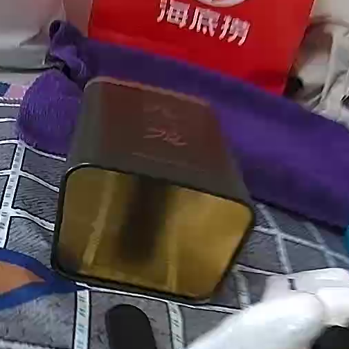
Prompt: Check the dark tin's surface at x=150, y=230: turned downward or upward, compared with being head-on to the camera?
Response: Down.

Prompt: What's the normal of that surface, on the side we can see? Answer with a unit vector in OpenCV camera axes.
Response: (0.07, 0.50, -0.86)

